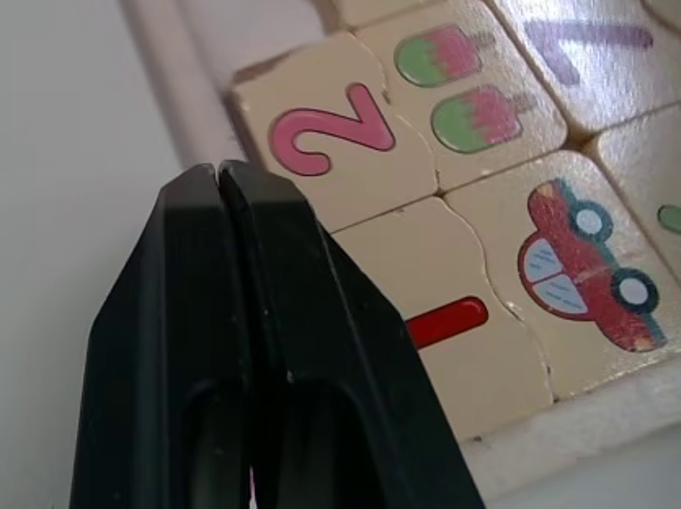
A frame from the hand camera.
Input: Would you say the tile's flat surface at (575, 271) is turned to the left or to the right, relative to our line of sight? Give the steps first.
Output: Normal (right, down, forward): (0.19, -0.20, -0.96)
Result: Right.
